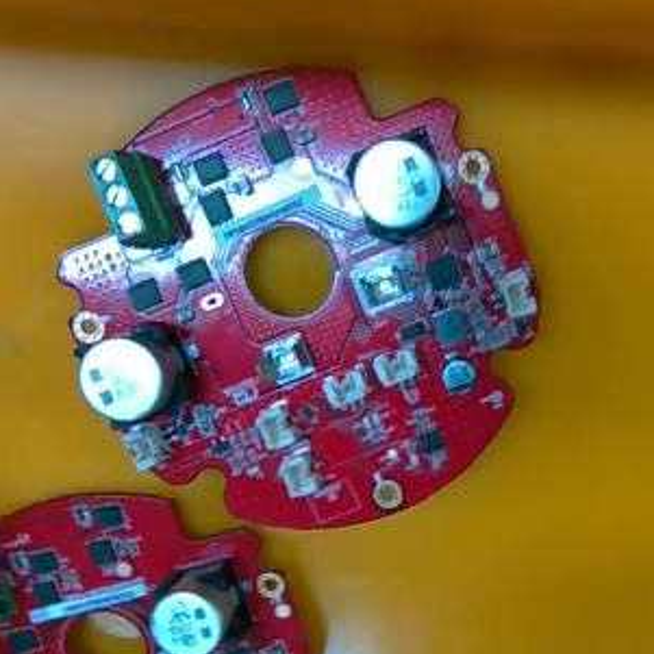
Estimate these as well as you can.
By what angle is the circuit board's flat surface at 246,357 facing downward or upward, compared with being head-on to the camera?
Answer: 7 deg down.
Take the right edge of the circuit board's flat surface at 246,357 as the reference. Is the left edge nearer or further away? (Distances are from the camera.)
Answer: Further away.
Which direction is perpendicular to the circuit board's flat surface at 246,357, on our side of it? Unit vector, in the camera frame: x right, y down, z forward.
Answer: x=-0.16, y=0.07, z=-0.99
